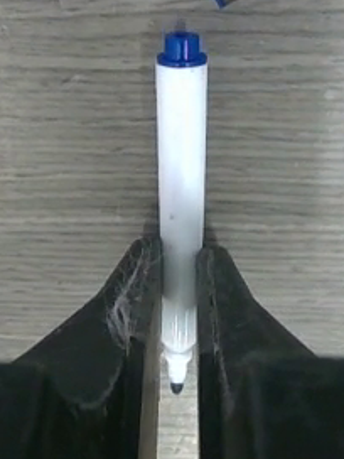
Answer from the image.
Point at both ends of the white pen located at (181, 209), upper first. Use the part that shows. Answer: (185, 31) and (178, 392)
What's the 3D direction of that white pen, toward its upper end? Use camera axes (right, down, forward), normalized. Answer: x=0.01, y=-0.84, z=-0.55
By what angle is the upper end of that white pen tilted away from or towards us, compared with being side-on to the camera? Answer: towards us by 34°
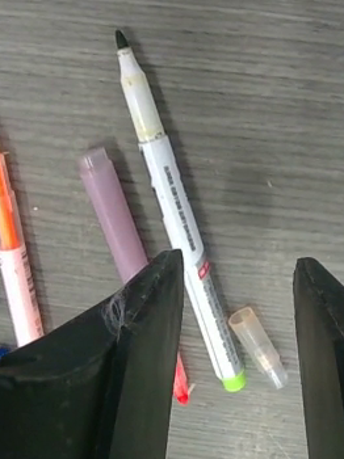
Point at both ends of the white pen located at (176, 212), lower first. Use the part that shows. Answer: (235, 391) and (117, 31)
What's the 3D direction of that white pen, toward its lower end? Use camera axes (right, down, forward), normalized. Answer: x=0.30, y=0.90, z=0.32
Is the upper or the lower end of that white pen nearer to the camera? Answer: the upper end
